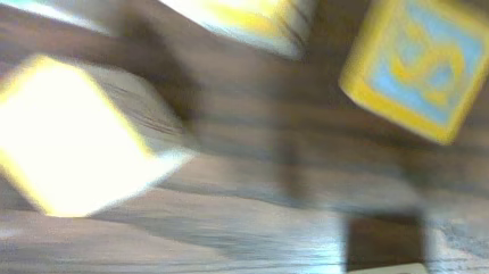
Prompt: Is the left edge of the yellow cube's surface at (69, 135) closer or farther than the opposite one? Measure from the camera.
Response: Farther

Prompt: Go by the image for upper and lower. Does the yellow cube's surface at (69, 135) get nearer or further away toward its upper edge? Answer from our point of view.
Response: Nearer

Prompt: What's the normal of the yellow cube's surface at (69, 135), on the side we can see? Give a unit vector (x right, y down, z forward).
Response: [-0.26, 0.09, -0.96]

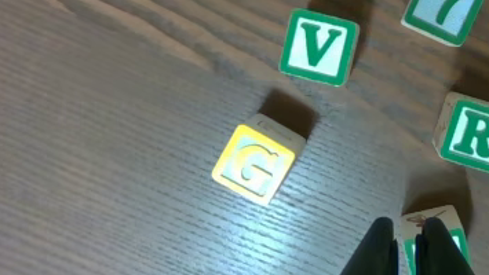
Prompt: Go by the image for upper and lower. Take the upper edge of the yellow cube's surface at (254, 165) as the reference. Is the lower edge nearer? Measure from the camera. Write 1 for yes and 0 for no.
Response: 0

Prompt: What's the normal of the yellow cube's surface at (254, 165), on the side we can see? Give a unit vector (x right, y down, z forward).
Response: [-0.26, 0.19, -0.95]

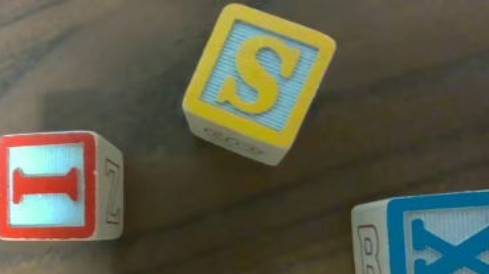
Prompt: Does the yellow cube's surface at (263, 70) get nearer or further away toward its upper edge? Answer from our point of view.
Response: Further away

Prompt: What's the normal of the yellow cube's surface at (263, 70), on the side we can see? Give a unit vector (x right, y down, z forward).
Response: [0.04, -0.20, -0.98]

